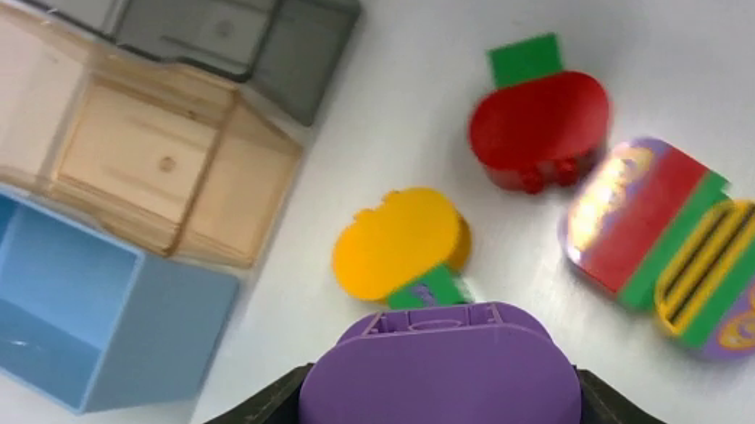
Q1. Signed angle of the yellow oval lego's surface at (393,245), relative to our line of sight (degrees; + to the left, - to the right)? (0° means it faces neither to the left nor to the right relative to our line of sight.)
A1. 20

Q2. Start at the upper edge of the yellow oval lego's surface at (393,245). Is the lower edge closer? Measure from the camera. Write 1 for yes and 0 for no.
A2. 1

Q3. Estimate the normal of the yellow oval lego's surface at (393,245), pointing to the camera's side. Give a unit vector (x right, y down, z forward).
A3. [-0.36, -0.23, -0.90]

